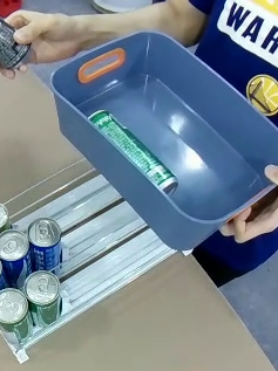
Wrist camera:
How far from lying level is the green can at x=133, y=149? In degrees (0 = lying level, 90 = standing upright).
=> 4°
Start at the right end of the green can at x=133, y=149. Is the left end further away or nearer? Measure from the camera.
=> further away
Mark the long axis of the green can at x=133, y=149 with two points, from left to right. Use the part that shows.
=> x=93, y=111 and x=172, y=187
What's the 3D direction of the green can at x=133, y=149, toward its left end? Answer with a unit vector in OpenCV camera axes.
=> [-0.67, -0.69, 0.25]
